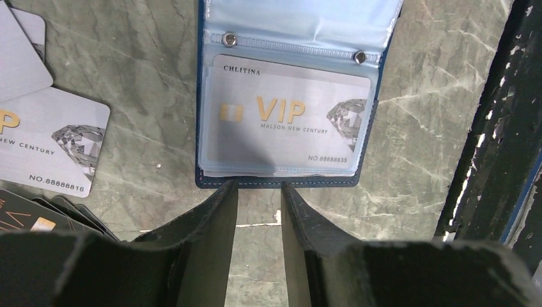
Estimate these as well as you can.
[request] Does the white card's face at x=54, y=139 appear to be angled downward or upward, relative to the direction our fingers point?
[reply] upward
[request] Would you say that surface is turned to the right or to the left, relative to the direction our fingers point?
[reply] to the right
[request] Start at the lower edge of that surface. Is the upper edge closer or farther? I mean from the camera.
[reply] closer
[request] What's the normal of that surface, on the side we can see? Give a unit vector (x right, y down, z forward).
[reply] x=0.22, y=0.36, z=-0.91
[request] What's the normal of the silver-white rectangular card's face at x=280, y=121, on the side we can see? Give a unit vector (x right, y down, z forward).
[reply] x=0.21, y=0.35, z=-0.91
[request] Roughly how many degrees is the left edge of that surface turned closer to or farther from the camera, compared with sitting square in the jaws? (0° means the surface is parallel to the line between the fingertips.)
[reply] closer to the camera by 13 degrees
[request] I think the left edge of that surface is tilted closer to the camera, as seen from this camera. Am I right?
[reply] yep
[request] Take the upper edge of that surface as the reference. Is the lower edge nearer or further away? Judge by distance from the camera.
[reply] further away
